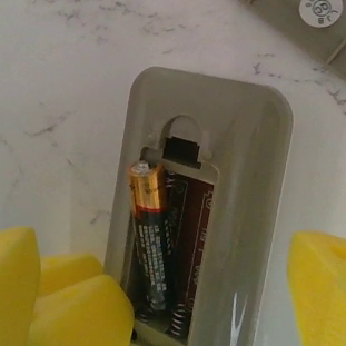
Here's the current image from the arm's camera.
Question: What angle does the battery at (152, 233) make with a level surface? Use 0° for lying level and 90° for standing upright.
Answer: 11°

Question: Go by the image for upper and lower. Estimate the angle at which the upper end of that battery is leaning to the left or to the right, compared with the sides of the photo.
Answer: 8° left

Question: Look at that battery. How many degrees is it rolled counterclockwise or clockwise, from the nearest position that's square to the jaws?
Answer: 8° CCW

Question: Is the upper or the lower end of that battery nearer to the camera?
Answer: upper

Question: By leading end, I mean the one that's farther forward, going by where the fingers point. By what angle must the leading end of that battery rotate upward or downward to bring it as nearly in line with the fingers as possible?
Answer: turn it 72° down

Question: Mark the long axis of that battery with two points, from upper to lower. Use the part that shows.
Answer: (142, 161) and (164, 312)

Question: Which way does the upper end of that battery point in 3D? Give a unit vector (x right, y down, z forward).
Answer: [-0.13, -0.94, -0.31]

